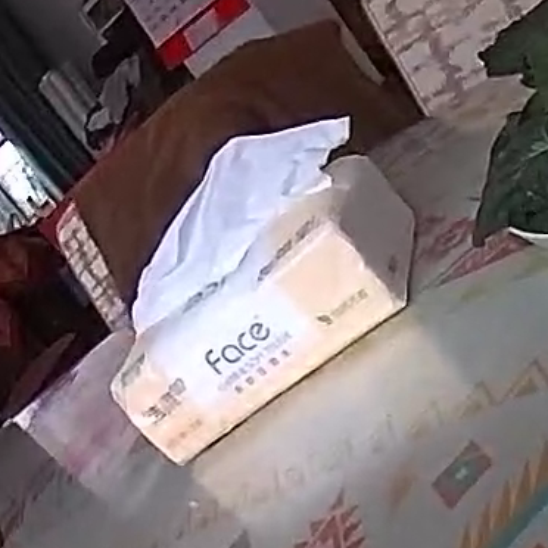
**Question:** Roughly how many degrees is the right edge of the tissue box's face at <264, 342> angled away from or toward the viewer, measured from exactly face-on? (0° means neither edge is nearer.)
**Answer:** 14 deg toward

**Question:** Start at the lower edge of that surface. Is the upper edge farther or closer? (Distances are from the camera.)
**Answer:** Closer

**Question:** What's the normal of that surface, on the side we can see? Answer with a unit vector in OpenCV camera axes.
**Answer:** x=-0.21, y=0.43, z=-0.88

